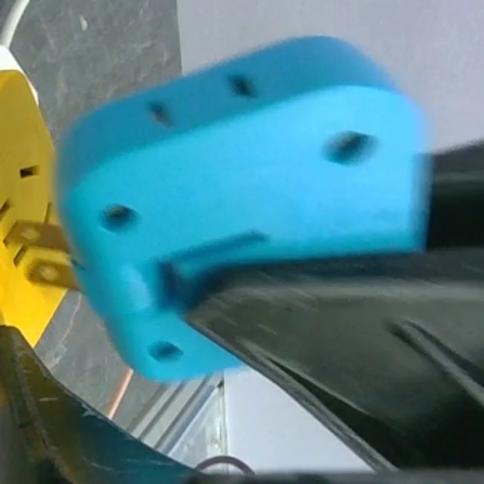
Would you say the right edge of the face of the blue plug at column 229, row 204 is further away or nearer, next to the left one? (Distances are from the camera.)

Further away.

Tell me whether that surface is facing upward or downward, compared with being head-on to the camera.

Down.

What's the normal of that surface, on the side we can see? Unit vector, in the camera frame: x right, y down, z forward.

[0.21, 0.64, -0.73]

